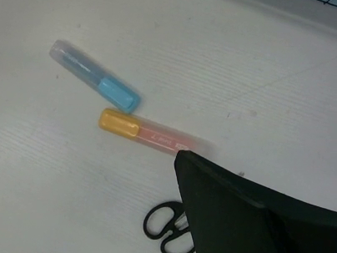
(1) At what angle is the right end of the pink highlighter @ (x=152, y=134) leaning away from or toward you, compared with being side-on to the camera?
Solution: Away from me by 3 degrees.
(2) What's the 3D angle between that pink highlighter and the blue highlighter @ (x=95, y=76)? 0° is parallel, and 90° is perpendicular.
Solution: 26 degrees.
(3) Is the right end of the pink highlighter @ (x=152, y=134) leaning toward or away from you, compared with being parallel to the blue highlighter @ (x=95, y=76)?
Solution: Away from me.
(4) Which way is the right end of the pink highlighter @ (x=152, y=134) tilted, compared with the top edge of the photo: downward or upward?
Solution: Downward.
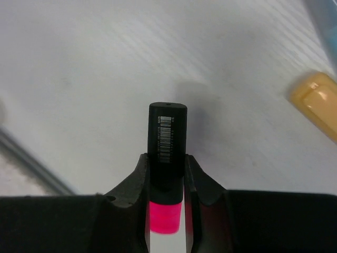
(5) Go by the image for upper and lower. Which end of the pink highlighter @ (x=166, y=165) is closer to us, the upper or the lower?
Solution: The upper end.
